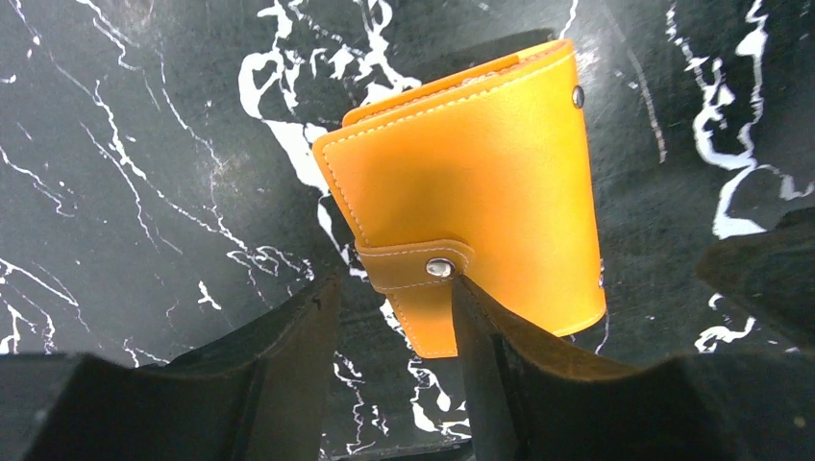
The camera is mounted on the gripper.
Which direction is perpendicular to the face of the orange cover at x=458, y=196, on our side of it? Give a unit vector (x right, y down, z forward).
(-0.03, 0.54, -0.84)

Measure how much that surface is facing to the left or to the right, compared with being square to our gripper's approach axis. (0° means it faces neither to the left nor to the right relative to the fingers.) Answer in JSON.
{"direction": "left", "degrees": 3}

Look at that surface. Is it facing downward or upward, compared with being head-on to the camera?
Down

